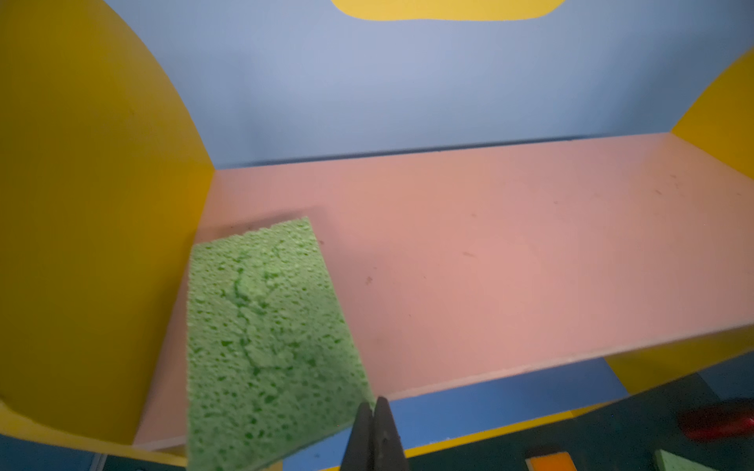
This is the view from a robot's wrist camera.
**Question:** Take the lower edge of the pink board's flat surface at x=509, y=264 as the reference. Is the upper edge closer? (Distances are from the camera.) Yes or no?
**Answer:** No.

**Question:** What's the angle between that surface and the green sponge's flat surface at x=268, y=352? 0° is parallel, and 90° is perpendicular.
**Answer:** 1°.

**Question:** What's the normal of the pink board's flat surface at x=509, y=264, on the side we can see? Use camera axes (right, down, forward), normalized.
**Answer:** (0.05, -0.69, -0.72)

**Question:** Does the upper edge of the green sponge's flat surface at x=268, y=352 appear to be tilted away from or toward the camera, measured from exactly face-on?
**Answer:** Away from the camera.

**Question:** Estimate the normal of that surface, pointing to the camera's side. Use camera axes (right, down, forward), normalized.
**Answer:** (0.07, -0.69, -0.72)

